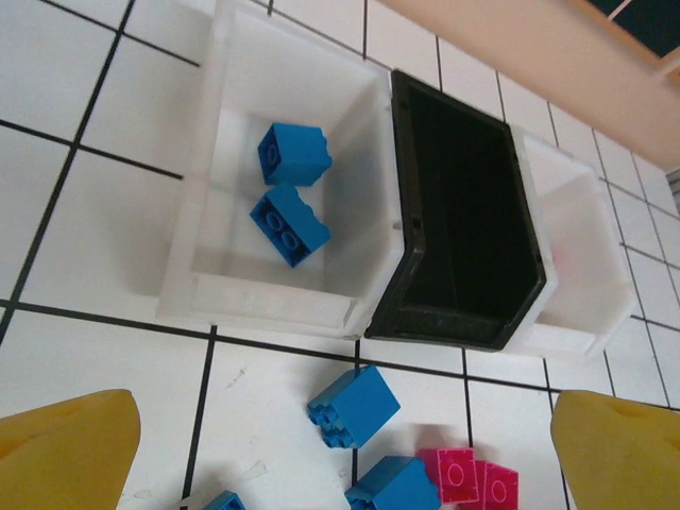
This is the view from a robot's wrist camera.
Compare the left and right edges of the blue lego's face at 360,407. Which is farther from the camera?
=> the right edge
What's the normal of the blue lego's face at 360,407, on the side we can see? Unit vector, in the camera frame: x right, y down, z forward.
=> [0.47, -0.37, -0.80]
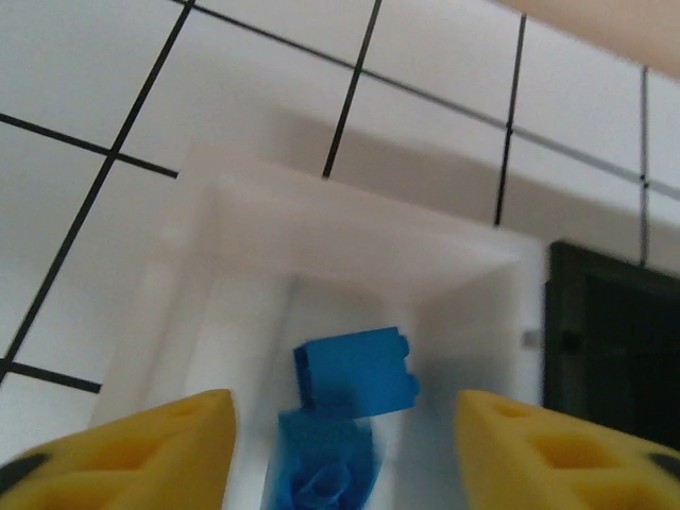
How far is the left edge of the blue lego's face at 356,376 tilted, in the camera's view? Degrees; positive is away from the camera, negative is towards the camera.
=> -15
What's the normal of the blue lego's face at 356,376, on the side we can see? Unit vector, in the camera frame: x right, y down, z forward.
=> [0.22, -0.25, -0.94]
